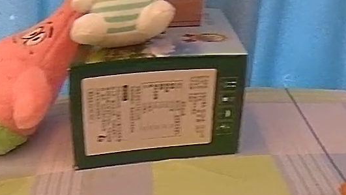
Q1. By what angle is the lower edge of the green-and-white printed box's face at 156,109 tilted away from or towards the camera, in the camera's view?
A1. 20° away

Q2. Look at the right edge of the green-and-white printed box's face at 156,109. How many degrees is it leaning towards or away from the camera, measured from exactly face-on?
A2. 2° away

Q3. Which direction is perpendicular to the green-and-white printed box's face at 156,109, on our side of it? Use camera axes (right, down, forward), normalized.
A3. [0.05, 0.33, -0.94]

